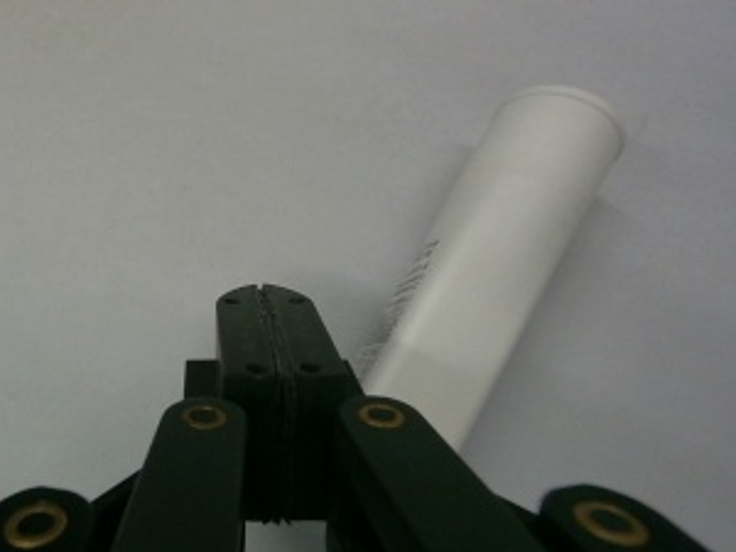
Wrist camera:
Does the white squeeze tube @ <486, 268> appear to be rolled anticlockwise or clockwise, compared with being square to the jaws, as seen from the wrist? clockwise
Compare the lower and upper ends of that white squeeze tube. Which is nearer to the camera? lower
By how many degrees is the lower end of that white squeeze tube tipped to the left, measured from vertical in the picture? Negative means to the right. 25
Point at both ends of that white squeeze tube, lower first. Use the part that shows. <413, 426> and <568, 88>
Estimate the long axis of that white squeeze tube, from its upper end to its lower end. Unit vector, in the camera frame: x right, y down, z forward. x=-0.41, y=0.83, z=-0.37
